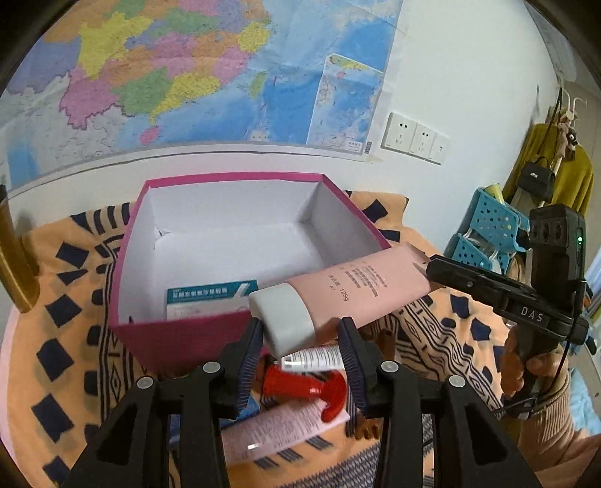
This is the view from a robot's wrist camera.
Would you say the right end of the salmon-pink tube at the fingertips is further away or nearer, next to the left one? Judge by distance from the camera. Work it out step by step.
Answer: Ends: right (428, 260); left (257, 331)
Axis, left to right (right, down, forward): [0.85, -0.19, 0.49]
Result: Further away.
